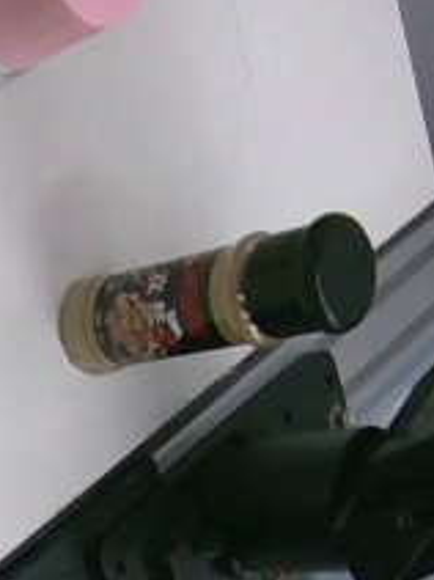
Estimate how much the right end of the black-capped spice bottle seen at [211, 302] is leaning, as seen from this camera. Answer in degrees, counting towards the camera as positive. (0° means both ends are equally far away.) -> 32
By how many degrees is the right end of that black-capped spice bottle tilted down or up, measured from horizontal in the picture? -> Up by 13°
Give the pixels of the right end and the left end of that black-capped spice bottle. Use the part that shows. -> [375, 264] and [62, 336]
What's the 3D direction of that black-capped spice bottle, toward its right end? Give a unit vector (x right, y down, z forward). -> x=0.84, y=-0.16, z=-0.51
